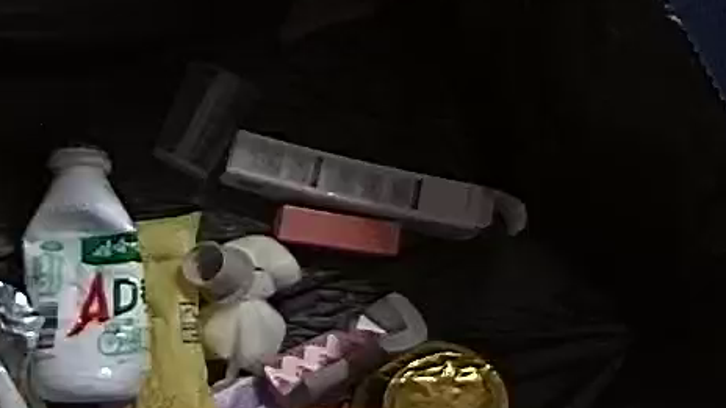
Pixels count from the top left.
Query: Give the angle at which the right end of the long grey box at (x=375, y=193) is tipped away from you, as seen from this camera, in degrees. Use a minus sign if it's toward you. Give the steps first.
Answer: Ends: right (x=526, y=223); left (x=226, y=155)
Axis, left to right (right, down, forward): (0.92, 0.24, 0.31)
Result: 19
